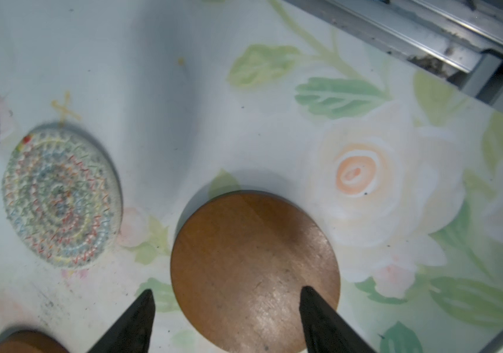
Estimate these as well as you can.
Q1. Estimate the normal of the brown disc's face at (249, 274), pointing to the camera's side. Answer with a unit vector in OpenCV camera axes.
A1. (-0.05, 0.13, -0.99)

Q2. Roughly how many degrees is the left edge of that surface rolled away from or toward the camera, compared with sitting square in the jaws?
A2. away by 11 degrees

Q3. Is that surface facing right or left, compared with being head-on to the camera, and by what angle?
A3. left by 5 degrees

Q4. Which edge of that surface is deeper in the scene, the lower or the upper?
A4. lower

